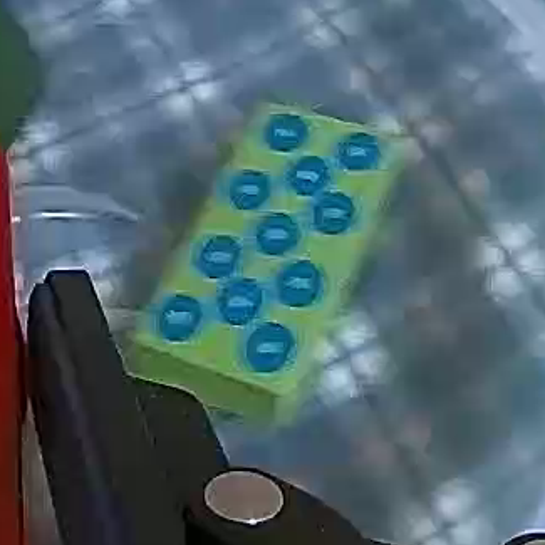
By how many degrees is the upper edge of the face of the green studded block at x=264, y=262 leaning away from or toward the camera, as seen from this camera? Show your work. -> Normal (right, down, forward): x=-0.04, y=-0.56, z=-0.82
Result: 35° away from the camera
